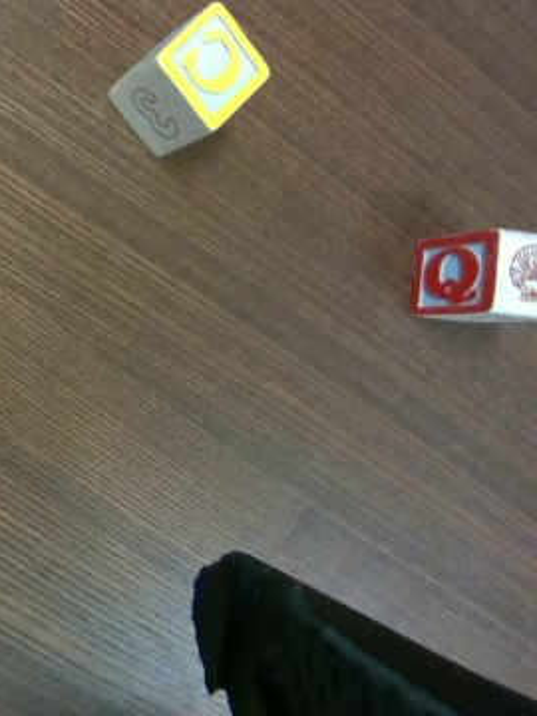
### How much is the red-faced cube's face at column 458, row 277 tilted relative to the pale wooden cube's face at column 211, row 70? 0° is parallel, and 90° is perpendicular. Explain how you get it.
Normal (right, down, forward): (-0.75, -0.03, -0.66)
Other normal: (0.61, 0.04, -0.79)
Result: 86 deg

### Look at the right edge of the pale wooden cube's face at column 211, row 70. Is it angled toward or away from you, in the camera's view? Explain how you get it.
Normal (right, down, forward): (0.61, 0.04, -0.79)
Result: away from me

